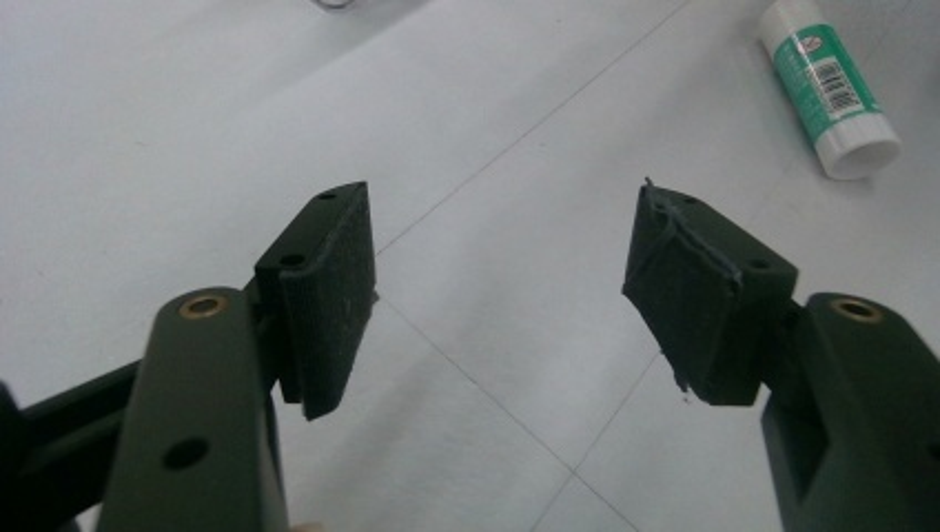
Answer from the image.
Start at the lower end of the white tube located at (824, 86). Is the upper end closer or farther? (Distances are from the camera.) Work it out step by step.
Ends: upper (778, 0); lower (871, 172)
Axis, lower to upper (right, down, forward): [0.00, -0.87, 0.49]
Result: Farther.

